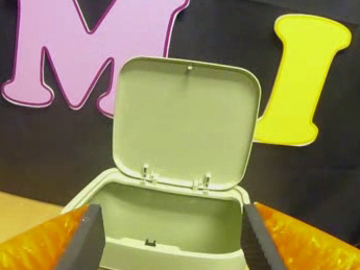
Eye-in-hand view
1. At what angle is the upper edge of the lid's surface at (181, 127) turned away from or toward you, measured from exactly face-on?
20° toward me
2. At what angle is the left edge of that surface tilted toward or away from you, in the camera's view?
10° away from me
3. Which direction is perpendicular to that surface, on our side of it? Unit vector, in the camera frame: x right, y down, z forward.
x=-0.17, y=0.36, z=-0.92
